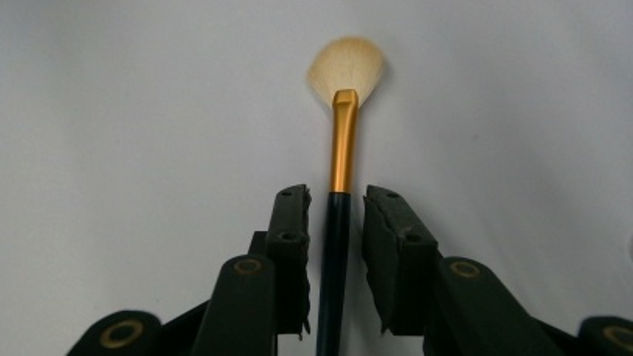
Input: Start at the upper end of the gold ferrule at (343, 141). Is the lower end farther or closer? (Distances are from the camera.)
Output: Closer
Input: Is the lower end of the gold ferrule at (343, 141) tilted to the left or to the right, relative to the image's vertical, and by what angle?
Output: 4 degrees to the left
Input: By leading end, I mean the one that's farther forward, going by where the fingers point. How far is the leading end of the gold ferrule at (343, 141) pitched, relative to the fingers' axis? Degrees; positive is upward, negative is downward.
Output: 65
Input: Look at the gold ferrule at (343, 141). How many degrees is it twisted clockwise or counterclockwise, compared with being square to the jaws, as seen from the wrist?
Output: 5 degrees clockwise
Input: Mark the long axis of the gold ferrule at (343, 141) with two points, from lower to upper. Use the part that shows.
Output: (339, 192) and (347, 89)
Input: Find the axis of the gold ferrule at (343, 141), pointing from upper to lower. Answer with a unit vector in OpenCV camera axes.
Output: x=-0.08, y=0.98, z=-0.16
